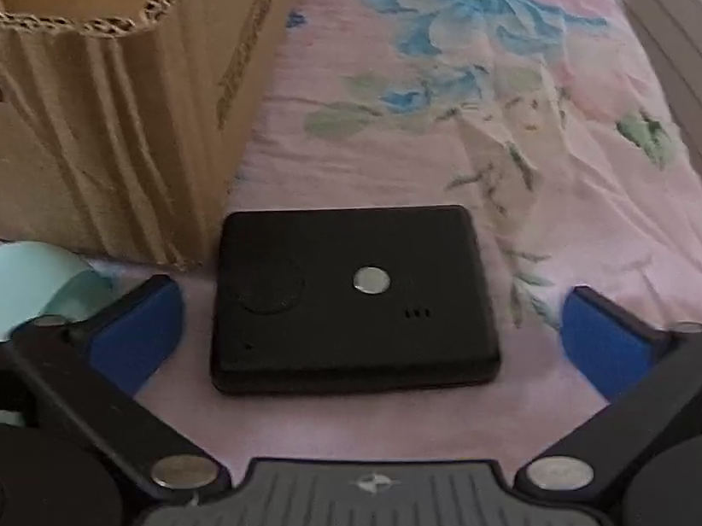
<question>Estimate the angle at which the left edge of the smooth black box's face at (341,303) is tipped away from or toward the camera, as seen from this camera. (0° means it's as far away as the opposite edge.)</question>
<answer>0°.</answer>
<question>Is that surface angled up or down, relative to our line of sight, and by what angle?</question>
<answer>31° up.</answer>
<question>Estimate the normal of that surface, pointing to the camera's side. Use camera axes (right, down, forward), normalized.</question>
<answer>(0.01, -0.57, -0.82)</answer>
